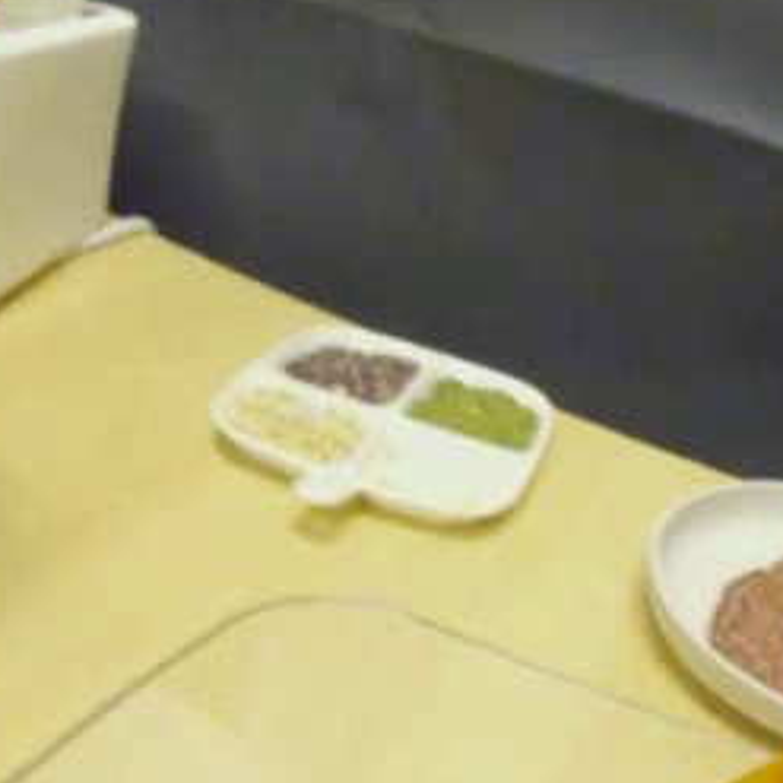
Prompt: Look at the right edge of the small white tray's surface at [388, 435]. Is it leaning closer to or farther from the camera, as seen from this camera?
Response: farther

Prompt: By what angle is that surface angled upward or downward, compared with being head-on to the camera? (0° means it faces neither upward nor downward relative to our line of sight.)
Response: 59 degrees up

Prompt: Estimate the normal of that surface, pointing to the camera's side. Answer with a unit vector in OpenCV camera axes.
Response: [0.17, -0.87, -0.47]

